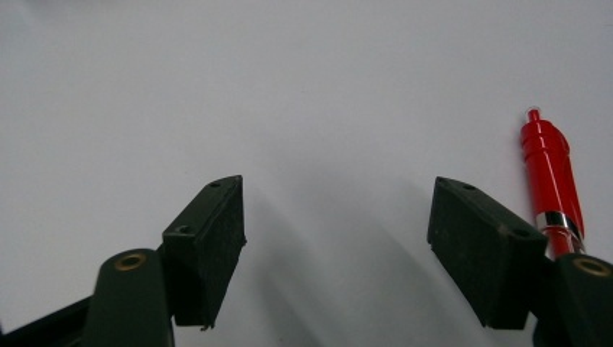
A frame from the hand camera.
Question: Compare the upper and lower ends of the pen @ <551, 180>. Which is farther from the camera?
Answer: upper

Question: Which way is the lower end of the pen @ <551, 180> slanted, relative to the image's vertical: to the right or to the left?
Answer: right

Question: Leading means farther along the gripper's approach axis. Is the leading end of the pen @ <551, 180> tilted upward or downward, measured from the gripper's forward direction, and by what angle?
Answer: up by 41 deg

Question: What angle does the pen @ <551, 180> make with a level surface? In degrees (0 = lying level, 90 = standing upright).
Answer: 0 deg

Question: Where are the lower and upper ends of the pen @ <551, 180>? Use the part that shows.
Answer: <567, 256> and <536, 108>

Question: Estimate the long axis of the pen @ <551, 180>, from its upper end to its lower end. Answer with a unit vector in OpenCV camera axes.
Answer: x=-0.22, y=0.83, z=-0.51

